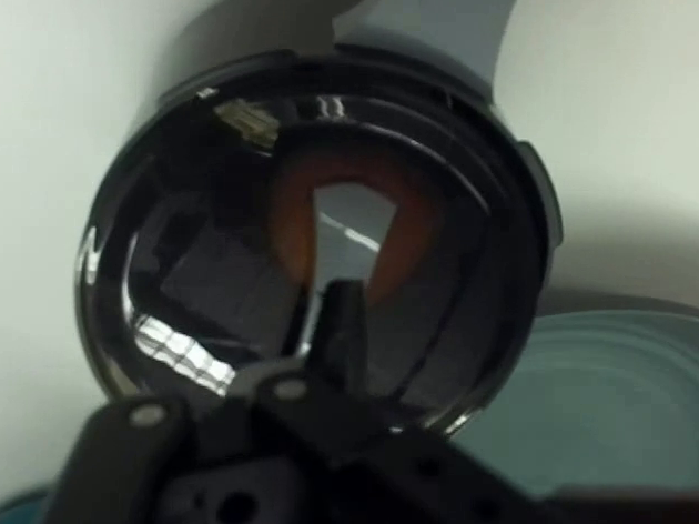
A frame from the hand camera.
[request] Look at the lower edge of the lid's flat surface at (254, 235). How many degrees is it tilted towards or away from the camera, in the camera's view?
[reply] 28 deg away
